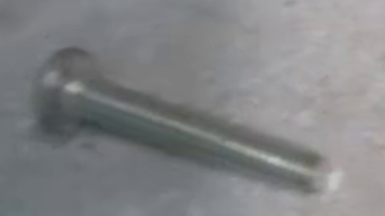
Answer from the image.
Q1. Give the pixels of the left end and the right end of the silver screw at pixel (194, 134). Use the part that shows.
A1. (35, 81) and (330, 180)

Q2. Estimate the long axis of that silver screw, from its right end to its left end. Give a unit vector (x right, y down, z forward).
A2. x=-0.81, y=-0.26, z=0.52

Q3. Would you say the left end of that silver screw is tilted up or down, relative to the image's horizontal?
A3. Up.

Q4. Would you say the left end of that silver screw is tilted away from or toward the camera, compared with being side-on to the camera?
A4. Away from the camera.

